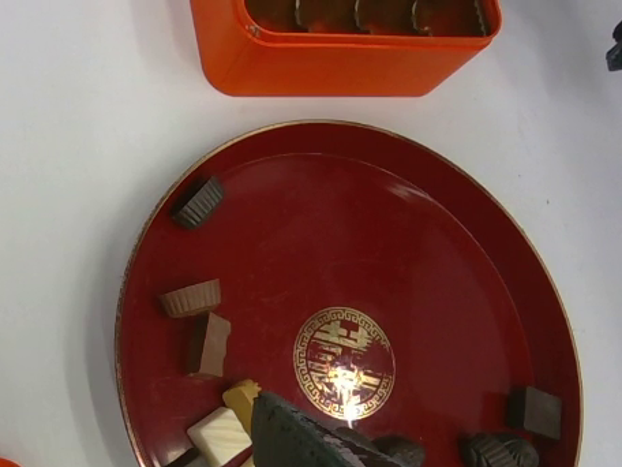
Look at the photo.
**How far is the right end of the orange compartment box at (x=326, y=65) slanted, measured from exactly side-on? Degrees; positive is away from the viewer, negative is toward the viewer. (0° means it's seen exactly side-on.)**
32

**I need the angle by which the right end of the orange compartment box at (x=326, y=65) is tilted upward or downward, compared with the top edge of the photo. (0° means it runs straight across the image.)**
2° downward.

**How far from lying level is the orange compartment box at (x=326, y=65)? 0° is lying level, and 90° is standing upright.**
2°.

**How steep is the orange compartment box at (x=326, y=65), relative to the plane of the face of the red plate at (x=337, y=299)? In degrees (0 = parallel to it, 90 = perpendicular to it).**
2°.

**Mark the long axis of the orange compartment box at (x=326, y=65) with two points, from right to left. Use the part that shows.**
(x=487, y=70) and (x=184, y=60)

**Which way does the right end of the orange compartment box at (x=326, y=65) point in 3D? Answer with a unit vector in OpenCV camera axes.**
[0.86, -0.01, 0.51]

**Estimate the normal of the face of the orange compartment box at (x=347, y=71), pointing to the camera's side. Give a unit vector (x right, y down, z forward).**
[0.23, 0.92, -0.31]

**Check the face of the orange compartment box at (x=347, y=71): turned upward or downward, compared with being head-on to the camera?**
Downward.

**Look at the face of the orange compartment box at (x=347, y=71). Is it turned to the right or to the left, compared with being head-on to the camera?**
To the right.

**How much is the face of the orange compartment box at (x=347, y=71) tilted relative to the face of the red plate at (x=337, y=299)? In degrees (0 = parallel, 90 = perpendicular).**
88°.

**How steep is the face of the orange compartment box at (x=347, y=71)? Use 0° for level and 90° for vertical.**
87°.

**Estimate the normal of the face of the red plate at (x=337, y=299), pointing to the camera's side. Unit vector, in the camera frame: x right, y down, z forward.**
[0.51, -0.35, -0.79]

